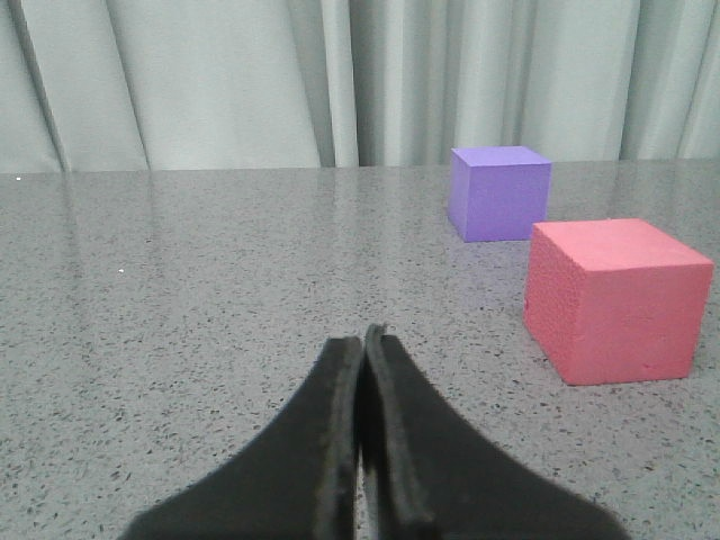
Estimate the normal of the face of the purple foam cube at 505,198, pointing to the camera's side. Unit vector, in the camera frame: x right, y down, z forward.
x=0.07, y=0.41, z=-0.91
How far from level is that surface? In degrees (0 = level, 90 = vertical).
89°
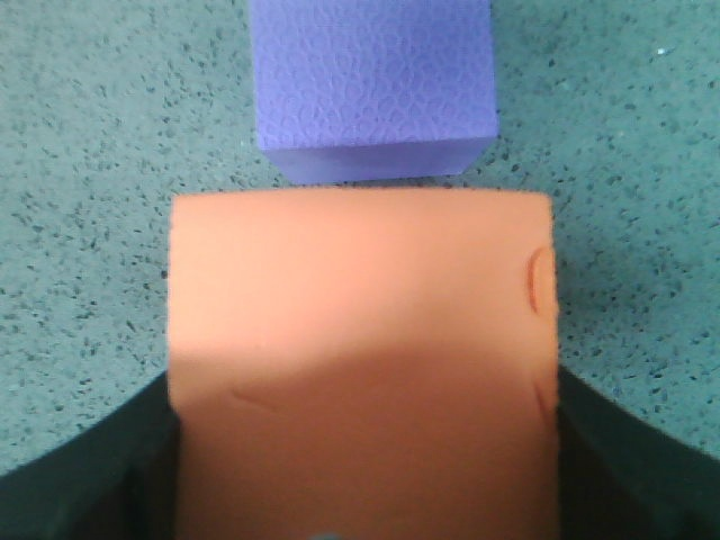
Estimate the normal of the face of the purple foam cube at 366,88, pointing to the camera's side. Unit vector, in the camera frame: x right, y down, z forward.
x=-0.05, y=-0.01, z=-1.00
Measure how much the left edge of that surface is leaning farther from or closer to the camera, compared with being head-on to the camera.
2° farther from the camera
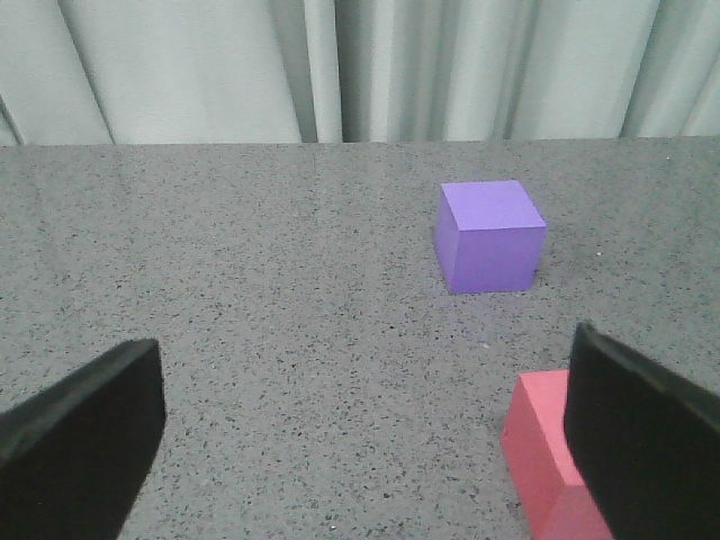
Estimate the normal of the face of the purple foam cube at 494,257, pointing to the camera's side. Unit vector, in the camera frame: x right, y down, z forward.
x=0.09, y=0.64, z=-0.76
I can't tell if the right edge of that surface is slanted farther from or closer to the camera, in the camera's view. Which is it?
farther from the camera
